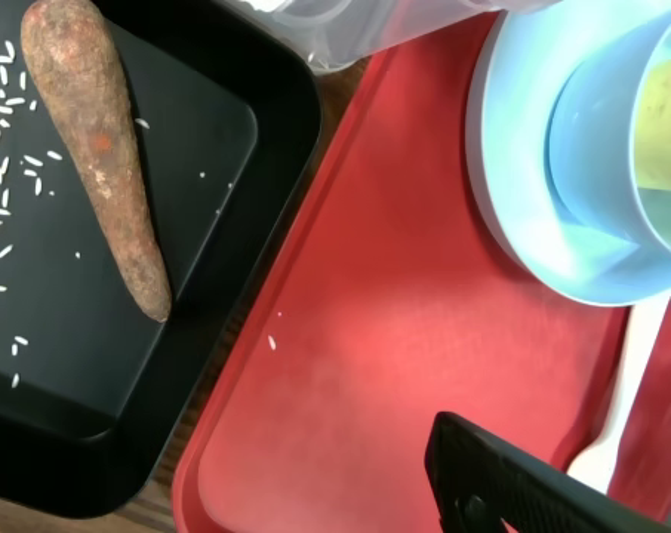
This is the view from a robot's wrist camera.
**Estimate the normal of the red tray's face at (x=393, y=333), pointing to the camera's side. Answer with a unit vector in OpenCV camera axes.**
(0.49, 0.14, -0.86)

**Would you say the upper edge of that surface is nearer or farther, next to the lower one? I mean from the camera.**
Nearer

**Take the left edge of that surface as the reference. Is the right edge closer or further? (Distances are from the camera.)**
Further

